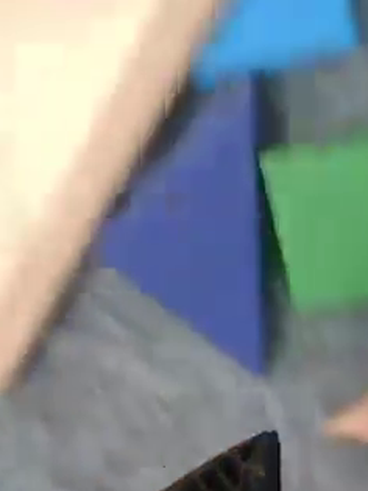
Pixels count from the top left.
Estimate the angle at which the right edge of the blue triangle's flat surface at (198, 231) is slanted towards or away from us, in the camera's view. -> Towards by 5°.
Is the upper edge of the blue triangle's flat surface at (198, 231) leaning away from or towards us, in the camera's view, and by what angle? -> Towards by 12°.
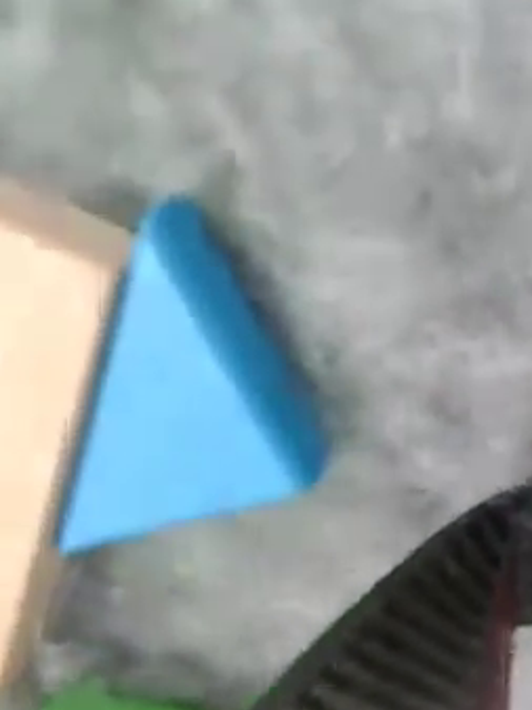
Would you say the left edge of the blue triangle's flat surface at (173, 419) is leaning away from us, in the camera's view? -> Yes.
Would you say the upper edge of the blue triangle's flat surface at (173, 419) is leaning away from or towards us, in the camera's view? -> Towards.
